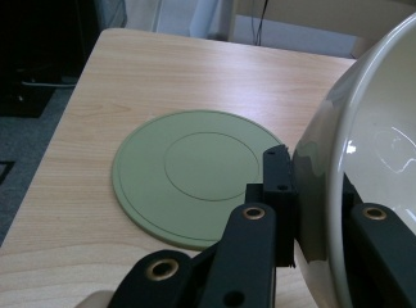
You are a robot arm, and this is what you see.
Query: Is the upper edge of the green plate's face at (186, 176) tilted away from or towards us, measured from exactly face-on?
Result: away
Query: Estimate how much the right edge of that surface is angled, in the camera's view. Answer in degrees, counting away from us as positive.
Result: 2
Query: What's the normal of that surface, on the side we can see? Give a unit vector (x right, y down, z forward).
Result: (0.09, -0.70, -0.71)
